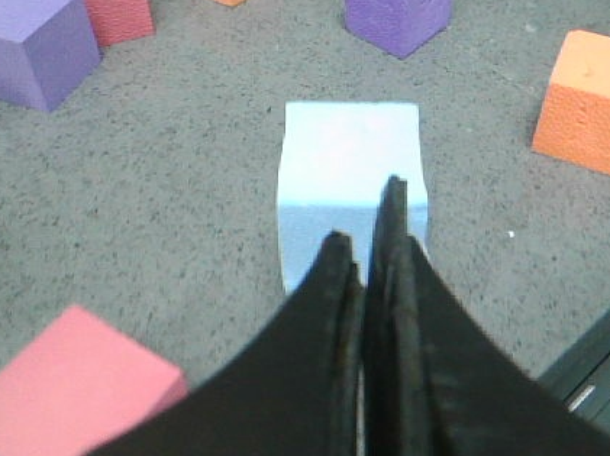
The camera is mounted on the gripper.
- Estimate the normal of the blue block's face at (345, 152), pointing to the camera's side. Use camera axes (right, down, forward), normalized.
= (-0.04, -0.64, -0.77)
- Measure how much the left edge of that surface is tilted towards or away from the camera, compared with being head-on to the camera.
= 0 deg
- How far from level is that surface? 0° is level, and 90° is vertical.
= 1 deg
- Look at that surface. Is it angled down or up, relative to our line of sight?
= Up
